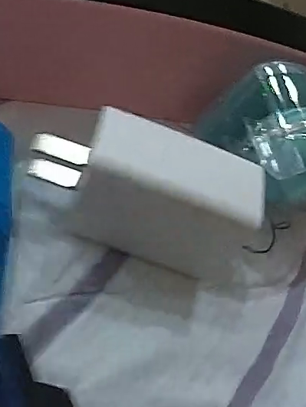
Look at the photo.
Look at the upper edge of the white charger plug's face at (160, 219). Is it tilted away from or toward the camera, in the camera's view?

Toward.

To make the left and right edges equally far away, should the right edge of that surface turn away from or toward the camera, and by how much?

Turn it away from the camera by 9°.

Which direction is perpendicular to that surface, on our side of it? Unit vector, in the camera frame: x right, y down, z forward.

[-0.10, 0.72, -0.68]

